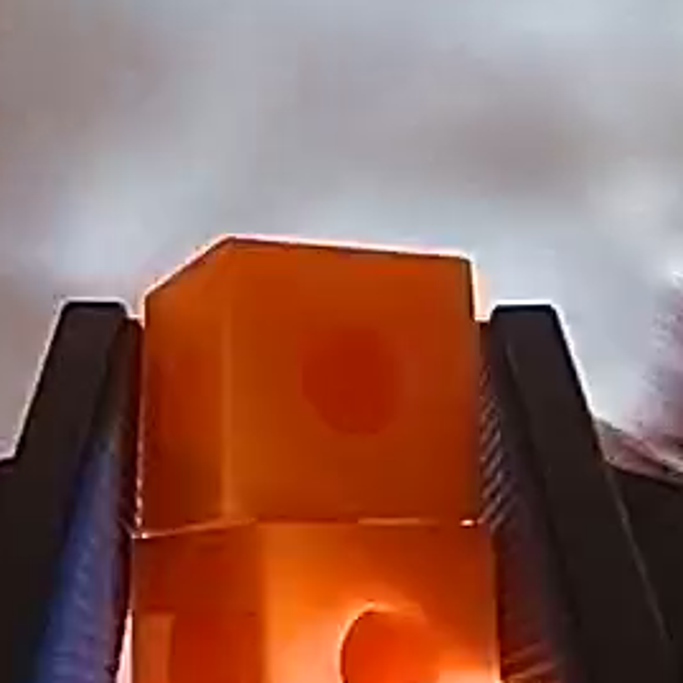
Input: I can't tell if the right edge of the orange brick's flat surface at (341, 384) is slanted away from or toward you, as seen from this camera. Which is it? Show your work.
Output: Normal (right, down, forward): [0.28, -0.26, -0.93]
Result: away from me
